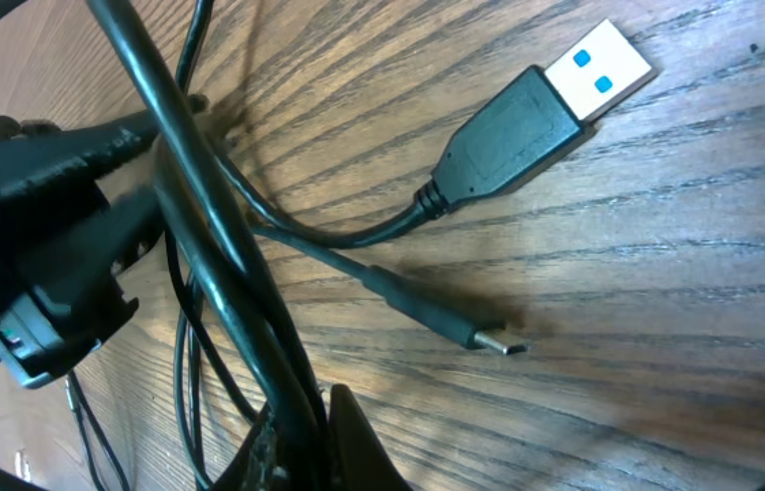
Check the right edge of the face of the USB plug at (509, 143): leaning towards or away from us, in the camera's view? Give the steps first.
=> Normal (right, down, forward): x=-0.58, y=0.16, z=-0.80
Result: Towards
